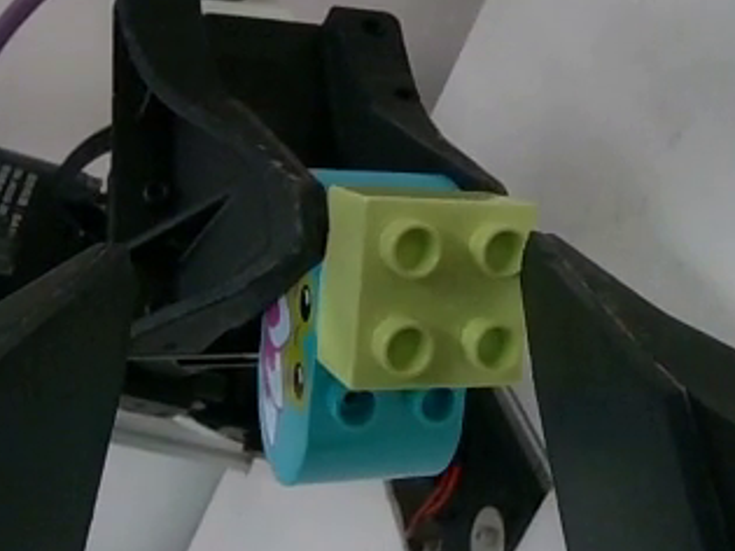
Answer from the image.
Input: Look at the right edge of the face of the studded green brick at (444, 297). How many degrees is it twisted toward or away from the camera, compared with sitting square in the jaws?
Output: 12 deg away from the camera.
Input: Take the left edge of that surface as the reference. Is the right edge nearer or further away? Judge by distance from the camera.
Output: Further away.
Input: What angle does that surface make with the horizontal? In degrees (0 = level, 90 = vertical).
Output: 86 deg.
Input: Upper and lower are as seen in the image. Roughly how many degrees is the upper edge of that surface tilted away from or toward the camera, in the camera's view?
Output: 19 deg toward the camera.
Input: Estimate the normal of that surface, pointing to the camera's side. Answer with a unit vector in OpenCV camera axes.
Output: x=0.22, y=0.28, z=-0.93
